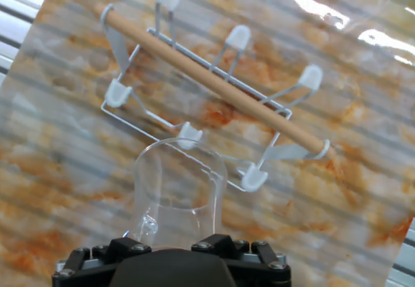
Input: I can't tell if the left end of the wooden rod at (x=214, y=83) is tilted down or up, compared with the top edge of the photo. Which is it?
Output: up
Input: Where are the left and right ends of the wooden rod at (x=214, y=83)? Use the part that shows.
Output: (x=106, y=14) and (x=321, y=150)
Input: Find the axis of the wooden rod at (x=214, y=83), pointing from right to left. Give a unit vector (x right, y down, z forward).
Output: x=-0.84, y=-0.53, z=-0.07
